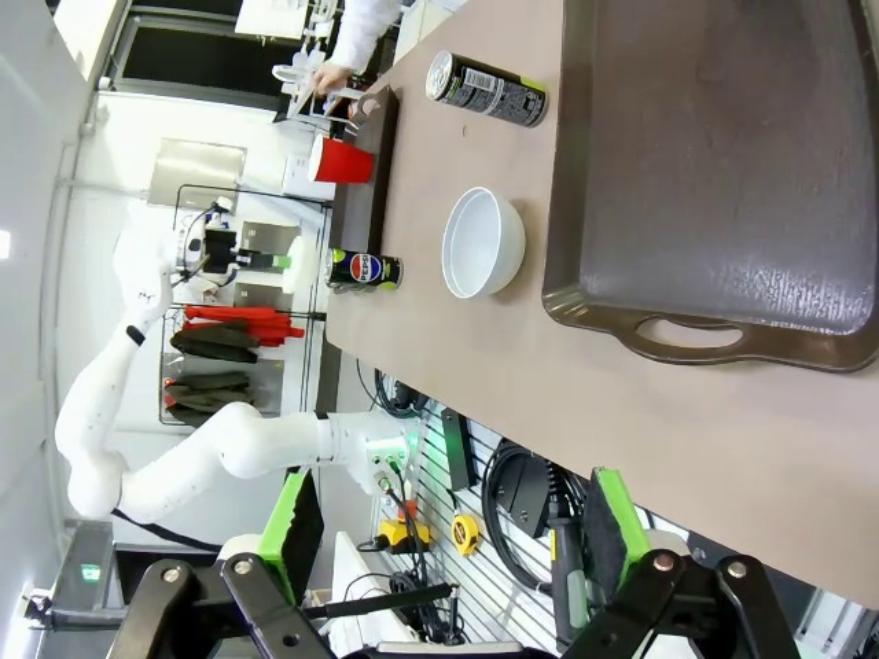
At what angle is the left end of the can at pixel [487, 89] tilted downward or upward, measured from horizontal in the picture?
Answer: 18 deg up
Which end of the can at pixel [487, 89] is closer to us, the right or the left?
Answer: left
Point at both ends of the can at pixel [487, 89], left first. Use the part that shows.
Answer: [428, 72] and [545, 109]
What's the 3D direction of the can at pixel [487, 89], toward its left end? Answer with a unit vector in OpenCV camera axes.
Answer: [-0.89, -0.06, -0.44]
